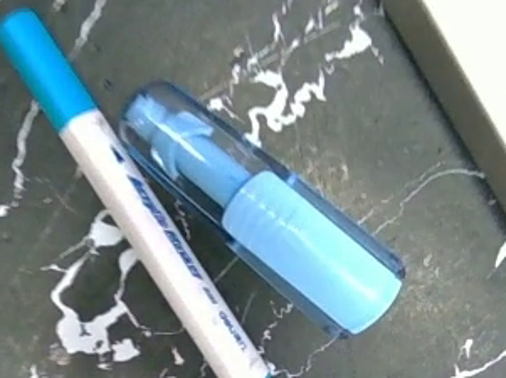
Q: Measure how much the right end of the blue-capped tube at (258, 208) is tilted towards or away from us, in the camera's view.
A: 4° towards us.
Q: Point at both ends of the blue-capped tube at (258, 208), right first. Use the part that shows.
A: (381, 316) and (133, 98)
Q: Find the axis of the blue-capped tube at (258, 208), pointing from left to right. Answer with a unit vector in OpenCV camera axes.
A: [0.75, 0.65, -0.08]
